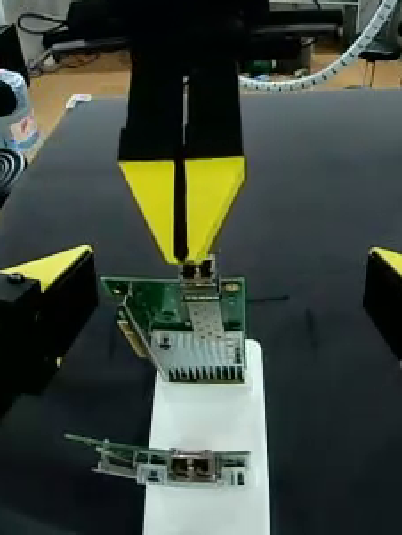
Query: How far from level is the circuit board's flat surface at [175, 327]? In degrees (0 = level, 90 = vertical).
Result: 86°
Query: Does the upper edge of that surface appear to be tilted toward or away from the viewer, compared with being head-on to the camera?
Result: Toward the viewer
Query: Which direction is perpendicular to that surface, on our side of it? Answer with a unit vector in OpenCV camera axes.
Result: x=-0.05, y=0.78, z=-0.62
